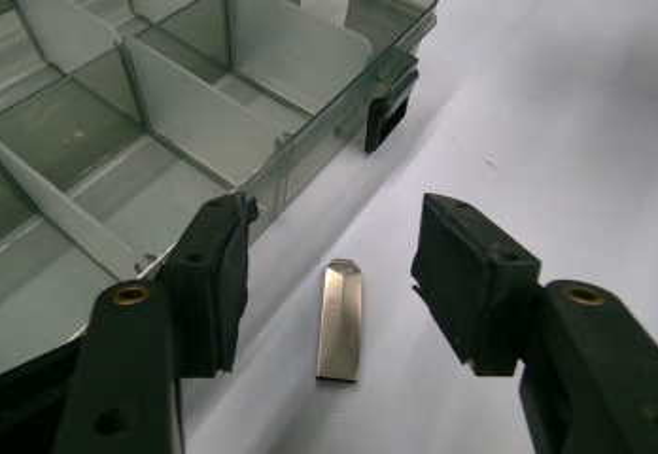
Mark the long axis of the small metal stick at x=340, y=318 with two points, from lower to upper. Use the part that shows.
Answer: x=338, y=379 and x=341, y=259
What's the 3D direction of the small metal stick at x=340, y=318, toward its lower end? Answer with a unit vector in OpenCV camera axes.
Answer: x=-0.04, y=0.87, z=-0.49
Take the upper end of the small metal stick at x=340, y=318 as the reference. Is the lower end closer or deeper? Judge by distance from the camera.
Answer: Closer.
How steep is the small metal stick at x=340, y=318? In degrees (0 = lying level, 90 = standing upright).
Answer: 2°.
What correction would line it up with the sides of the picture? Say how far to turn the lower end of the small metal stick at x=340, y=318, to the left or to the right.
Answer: Turn it right by 2°.
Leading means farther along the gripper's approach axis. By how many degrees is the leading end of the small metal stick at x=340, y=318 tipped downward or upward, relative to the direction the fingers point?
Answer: Up by 43°.
